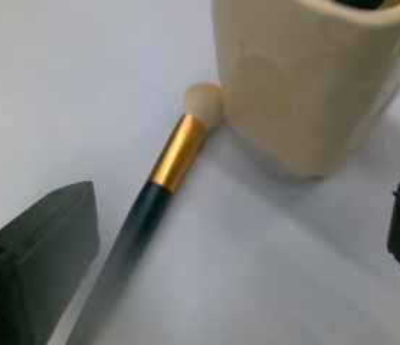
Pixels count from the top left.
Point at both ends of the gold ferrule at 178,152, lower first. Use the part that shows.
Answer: 160,186 and 196,118
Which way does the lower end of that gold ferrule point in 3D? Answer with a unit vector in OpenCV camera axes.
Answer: x=-0.43, y=0.86, z=-0.28
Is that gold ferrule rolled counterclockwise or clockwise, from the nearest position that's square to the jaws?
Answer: CW
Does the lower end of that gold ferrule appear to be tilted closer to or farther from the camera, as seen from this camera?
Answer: closer
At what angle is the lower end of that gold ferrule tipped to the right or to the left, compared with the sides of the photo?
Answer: 28° left
